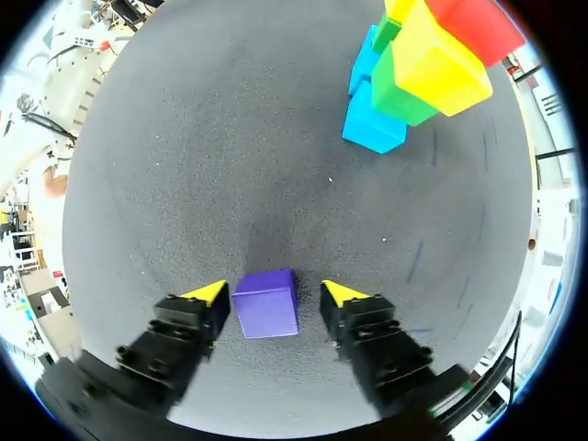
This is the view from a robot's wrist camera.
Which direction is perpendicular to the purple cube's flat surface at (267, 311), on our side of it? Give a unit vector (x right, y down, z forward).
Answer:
(0.02, 0.11, -0.99)
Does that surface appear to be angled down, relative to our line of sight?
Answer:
yes
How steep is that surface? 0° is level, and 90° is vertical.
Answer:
3 degrees
